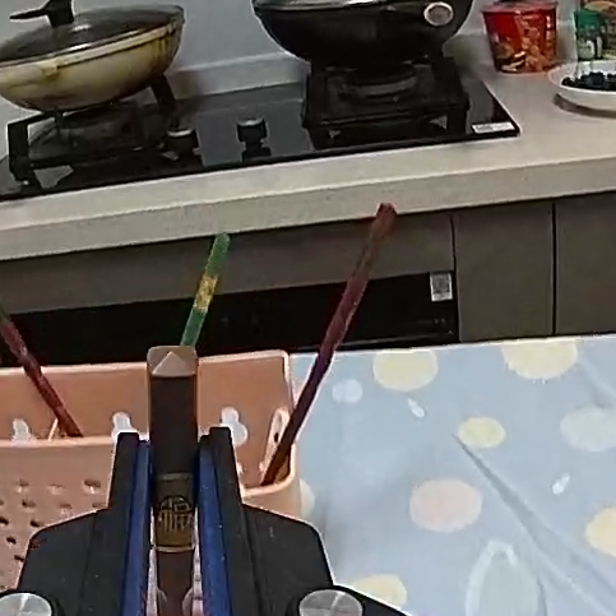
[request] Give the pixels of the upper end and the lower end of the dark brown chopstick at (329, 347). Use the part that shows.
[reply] (389, 204) and (264, 488)
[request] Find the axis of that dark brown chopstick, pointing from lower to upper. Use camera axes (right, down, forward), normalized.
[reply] (0.39, -0.92, -0.09)
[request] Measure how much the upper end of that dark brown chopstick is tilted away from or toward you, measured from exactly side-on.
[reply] toward me by 7 degrees
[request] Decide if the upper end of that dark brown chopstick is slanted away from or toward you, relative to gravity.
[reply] away from me
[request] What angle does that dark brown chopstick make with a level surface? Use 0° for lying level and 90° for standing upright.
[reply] 53 degrees
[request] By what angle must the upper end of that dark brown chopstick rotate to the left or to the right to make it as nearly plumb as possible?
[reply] turn it to the left by 32 degrees
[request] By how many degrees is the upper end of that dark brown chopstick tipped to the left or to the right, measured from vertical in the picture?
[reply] to the right by 24 degrees
